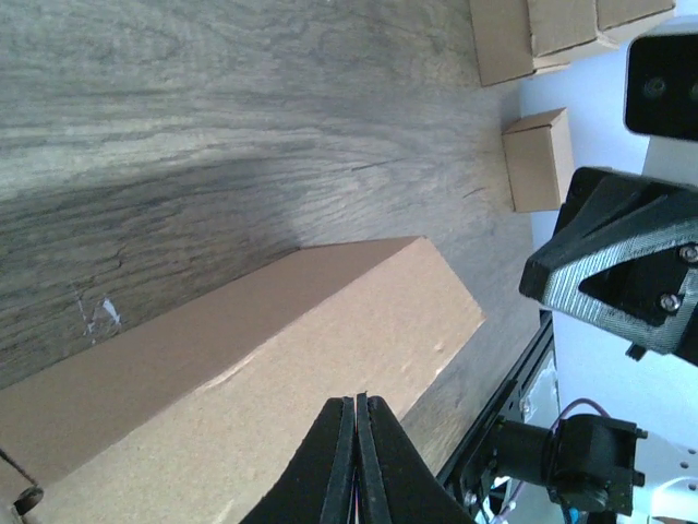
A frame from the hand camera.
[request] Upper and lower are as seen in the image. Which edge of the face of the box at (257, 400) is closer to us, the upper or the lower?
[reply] the lower edge
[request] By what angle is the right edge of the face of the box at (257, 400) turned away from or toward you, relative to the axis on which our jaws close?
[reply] away from me by 40°
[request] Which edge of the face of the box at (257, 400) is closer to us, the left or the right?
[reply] the left edge
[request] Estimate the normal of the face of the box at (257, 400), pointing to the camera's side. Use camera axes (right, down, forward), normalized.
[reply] (0.62, -0.41, -0.67)
